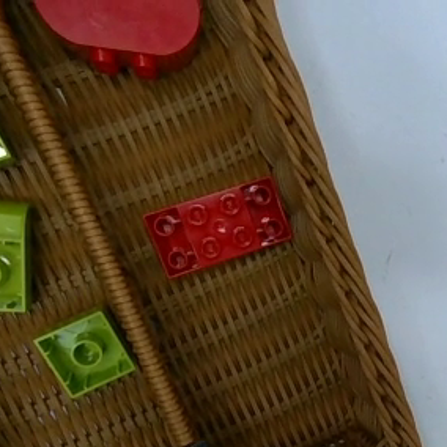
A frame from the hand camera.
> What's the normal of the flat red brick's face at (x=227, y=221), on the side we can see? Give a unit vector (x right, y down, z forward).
[0.07, -0.08, -0.99]
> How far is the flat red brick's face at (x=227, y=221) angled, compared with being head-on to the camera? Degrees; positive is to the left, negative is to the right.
-4
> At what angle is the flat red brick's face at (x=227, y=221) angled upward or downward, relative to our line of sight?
5° upward
